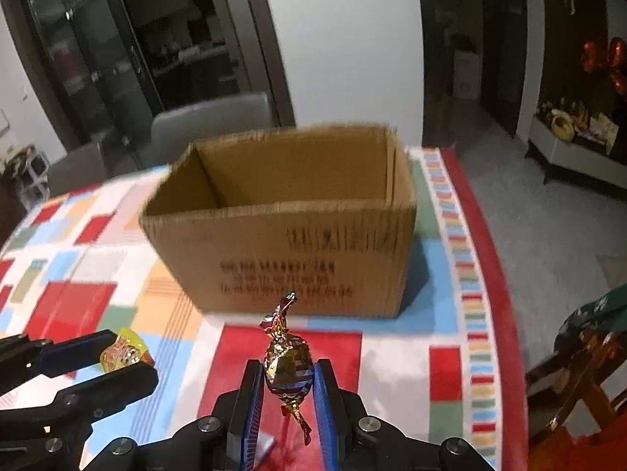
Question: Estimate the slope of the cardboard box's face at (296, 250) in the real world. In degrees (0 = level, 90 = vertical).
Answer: 89 degrees.

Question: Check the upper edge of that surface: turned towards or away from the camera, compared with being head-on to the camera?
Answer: Towards the camera.

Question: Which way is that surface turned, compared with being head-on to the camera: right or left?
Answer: Left.

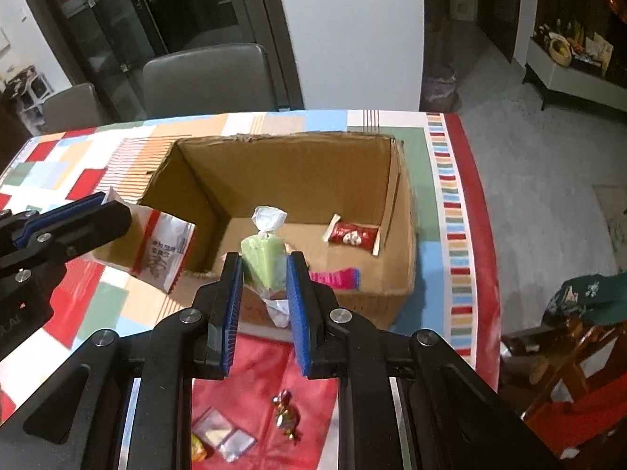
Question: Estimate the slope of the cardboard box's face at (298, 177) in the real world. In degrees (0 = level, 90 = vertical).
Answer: 87 degrees.

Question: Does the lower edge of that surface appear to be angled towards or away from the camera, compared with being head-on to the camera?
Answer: Away from the camera.

